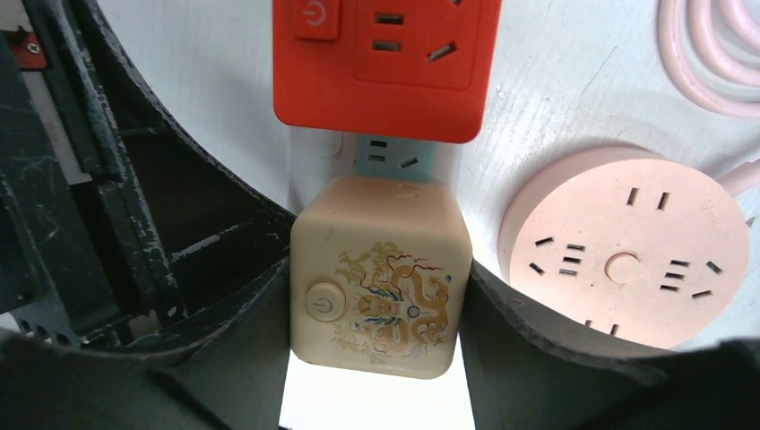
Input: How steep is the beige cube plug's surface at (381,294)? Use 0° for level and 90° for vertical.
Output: 7 degrees.
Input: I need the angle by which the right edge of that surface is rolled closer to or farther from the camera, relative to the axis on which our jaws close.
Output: 4 degrees closer.
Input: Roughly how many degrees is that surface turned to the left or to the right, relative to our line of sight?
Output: 5 degrees left.
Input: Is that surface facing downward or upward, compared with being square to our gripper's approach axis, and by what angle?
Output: 37 degrees up.
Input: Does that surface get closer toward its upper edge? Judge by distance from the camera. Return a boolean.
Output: True
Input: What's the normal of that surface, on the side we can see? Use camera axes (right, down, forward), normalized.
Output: x=-0.09, y=0.23, z=-0.97
